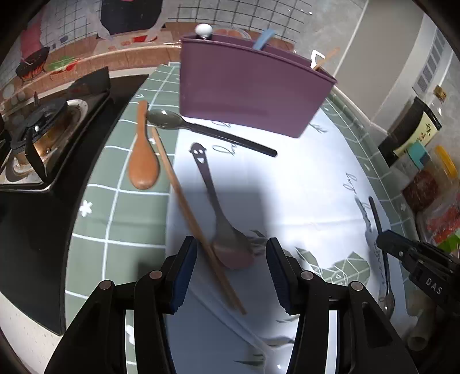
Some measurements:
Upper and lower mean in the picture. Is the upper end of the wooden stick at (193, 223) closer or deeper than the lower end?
Deeper

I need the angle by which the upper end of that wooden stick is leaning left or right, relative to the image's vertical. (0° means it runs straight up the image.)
Left by 26°

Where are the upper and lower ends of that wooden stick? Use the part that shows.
(152, 126) and (244, 314)

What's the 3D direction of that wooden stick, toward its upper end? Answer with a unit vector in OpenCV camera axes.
(-0.48, -0.77, 0.42)

